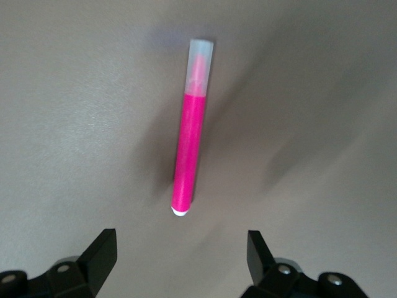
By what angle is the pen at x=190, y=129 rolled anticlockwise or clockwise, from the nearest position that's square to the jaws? Clockwise by 9 degrees.
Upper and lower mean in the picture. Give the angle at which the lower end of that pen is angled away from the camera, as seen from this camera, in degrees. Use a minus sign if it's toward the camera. 15
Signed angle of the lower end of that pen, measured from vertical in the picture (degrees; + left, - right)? 8
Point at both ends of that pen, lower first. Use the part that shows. x=178, y=215 and x=202, y=39
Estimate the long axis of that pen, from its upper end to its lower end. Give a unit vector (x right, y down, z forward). x=-0.14, y=0.94, z=0.30
